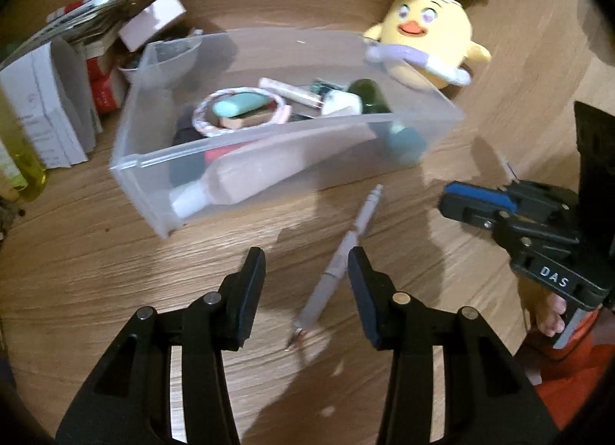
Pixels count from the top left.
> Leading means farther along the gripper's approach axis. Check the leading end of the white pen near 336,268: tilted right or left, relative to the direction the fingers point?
right
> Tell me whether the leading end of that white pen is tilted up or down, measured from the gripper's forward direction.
up
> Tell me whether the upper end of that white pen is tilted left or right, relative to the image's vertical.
right
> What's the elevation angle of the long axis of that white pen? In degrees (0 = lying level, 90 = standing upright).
1 degree
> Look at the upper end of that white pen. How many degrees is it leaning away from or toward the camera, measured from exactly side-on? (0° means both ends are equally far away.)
away from the camera by 28 degrees
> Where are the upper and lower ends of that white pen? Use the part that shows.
379,183 and 287,349
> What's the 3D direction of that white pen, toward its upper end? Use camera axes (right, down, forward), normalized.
[0.49, -0.71, 0.49]
